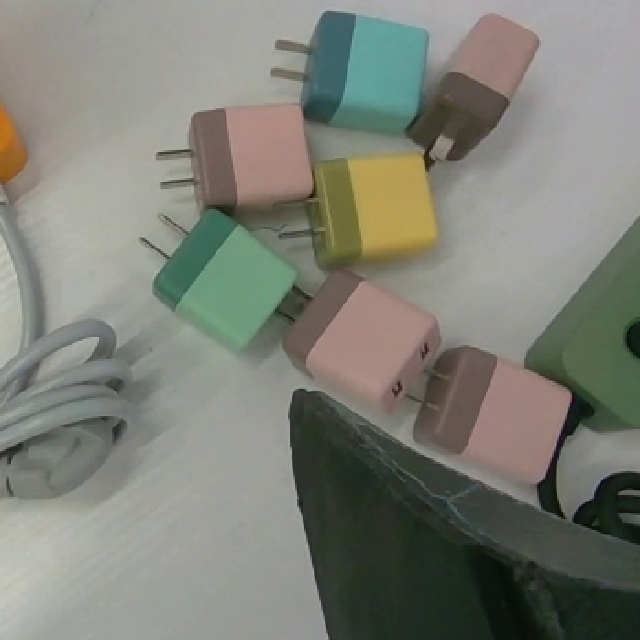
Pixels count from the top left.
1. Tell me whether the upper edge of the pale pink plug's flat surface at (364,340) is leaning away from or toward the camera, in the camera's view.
Away.
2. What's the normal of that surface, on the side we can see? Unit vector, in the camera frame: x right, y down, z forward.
(-0.03, -0.35, -0.94)
